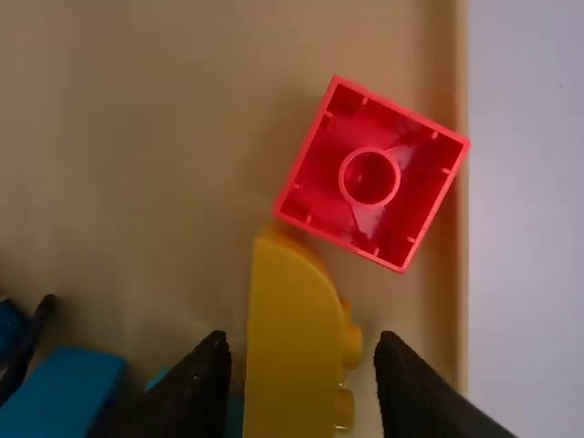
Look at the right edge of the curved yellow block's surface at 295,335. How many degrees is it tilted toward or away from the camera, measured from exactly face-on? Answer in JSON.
{"direction": "toward", "degrees": 2}

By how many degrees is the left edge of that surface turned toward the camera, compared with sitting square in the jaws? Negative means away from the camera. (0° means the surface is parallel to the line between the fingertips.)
-1

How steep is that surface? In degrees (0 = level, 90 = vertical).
2 degrees

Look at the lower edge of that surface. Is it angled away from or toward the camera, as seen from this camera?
away

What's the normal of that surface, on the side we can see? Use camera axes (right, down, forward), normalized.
(-0.05, 0.14, -0.99)

